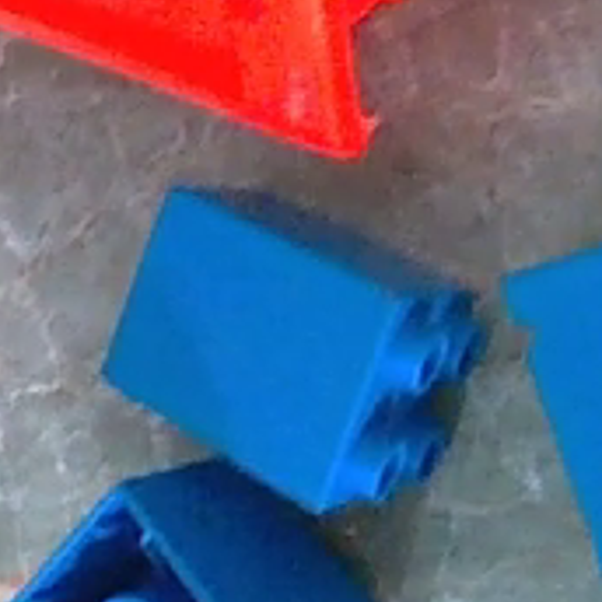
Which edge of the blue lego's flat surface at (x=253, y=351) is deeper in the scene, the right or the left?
The left edge
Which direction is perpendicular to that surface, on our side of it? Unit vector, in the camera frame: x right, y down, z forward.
[-0.41, 0.04, -0.91]
